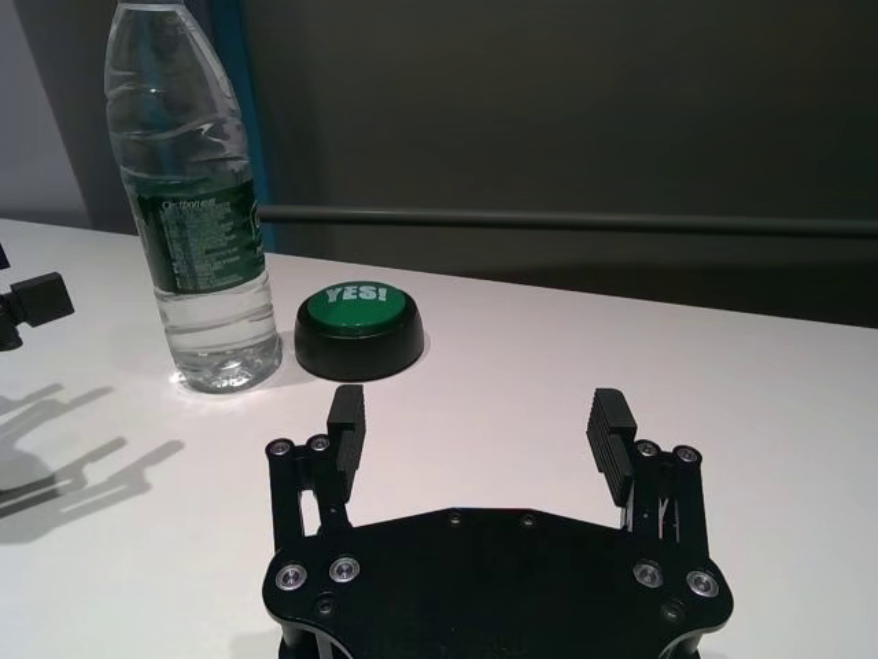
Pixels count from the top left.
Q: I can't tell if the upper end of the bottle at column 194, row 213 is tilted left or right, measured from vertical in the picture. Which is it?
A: left
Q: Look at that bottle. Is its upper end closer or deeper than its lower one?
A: closer
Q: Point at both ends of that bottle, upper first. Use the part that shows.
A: column 146, row 0 and column 234, row 390
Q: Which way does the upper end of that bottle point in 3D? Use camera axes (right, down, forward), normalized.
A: x=0.03, y=-0.83, z=-0.55
